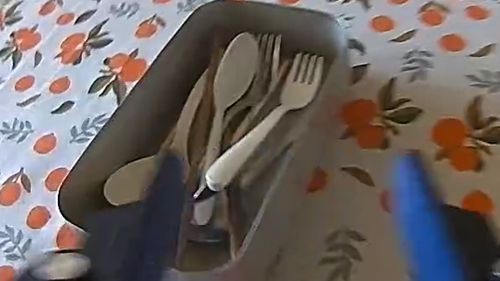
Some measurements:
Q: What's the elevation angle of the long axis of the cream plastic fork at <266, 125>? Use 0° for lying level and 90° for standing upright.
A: 21 degrees
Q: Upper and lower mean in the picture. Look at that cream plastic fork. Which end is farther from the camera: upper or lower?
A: The upper end
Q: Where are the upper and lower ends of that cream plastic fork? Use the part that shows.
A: <324, 60> and <207, 189>
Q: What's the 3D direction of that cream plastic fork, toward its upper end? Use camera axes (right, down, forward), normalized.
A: x=0.44, y=-0.48, z=0.76
